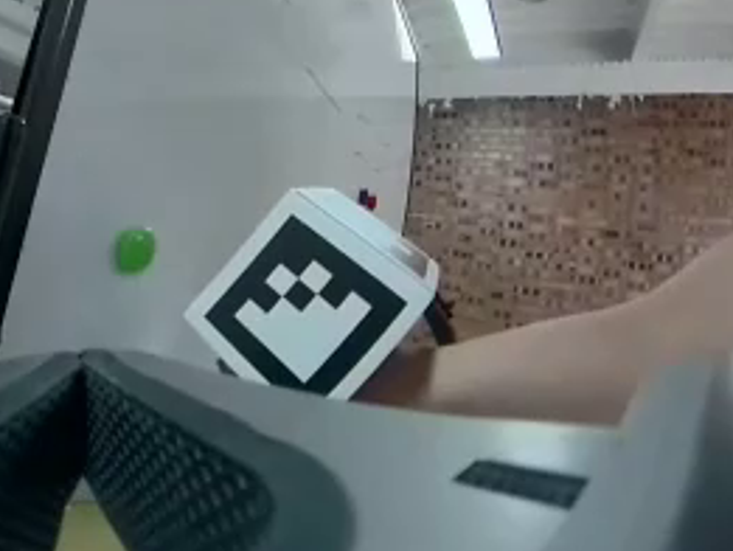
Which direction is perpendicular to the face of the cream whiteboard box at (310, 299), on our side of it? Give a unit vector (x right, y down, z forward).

[0.05, -0.09, -1.00]

